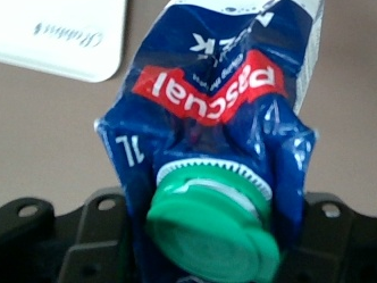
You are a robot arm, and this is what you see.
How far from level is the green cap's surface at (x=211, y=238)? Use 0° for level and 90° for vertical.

7 degrees.

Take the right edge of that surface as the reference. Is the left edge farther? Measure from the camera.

Yes.

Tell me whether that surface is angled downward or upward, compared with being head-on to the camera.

Downward.

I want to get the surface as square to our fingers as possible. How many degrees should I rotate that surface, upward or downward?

Turn it upward by 13 degrees.

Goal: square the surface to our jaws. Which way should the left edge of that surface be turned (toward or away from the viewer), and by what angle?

Turn it toward the viewer by 11 degrees.

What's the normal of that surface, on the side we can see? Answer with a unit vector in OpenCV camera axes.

[-0.29, 0.57, -0.77]

